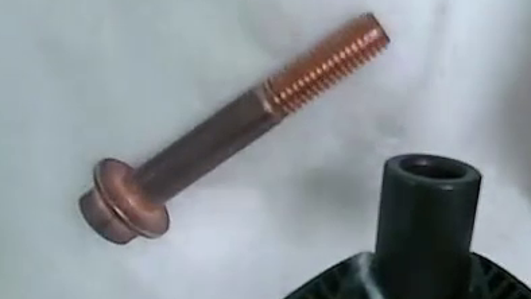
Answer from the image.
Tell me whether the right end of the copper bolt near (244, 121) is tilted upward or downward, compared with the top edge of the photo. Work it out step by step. Ends: right (380, 24); left (94, 228)
Result: up
